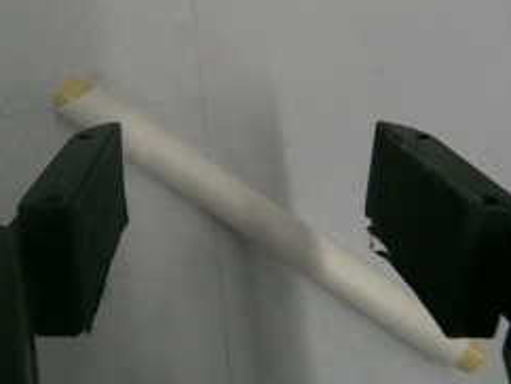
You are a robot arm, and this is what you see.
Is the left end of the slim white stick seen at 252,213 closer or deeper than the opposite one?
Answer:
Closer
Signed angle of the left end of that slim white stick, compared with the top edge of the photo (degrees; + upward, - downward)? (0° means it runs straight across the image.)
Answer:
34
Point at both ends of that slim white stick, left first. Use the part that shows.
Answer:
63,83 and 479,368
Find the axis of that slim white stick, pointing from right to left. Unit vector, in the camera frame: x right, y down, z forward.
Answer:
(-0.81, -0.55, -0.18)
